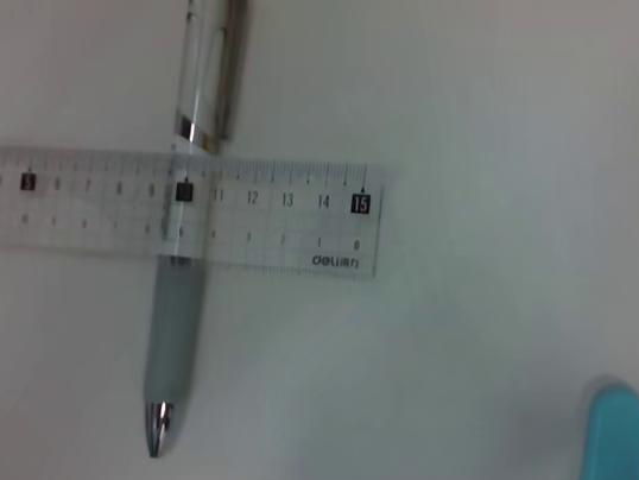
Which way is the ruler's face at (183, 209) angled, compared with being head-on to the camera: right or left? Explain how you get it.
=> Normal (right, down, forward): [-0.36, -0.10, -0.93]
Result: left
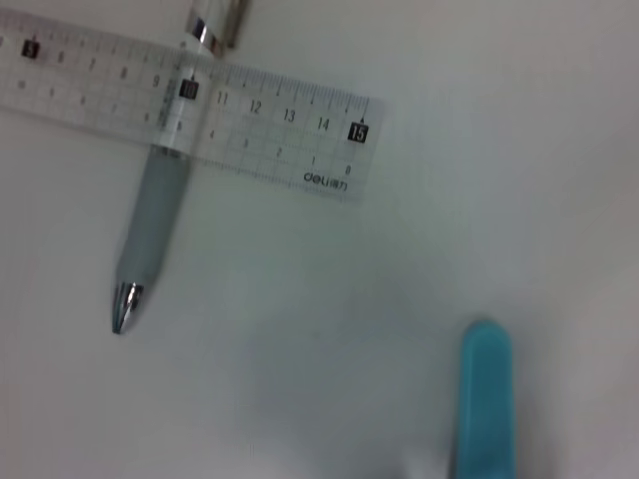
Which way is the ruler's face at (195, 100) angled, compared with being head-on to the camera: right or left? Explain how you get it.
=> Normal (right, down, forward): [-0.15, -0.05, -0.99]
Result: left
